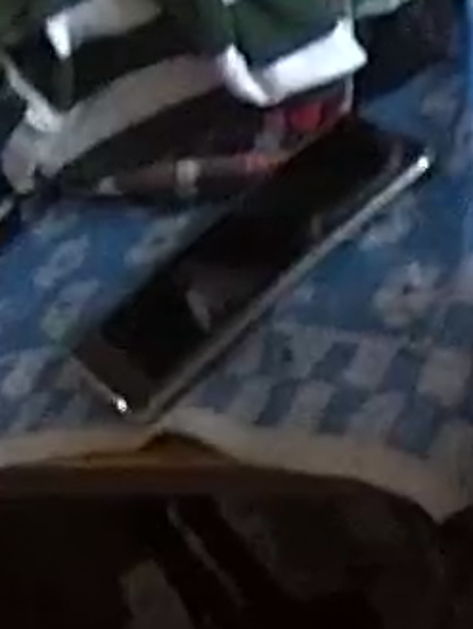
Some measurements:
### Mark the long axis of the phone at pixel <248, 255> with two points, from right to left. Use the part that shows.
<406, 123> and <98, 396>

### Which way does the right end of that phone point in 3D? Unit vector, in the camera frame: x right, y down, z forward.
(0.74, -0.62, 0.25)

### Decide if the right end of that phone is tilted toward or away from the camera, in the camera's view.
away

